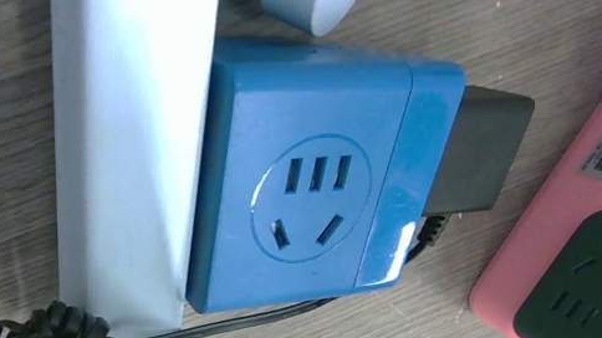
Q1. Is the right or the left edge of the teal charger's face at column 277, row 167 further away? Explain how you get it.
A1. Normal (right, down, forward): [0.52, 0.28, -0.81]
Result: Right.

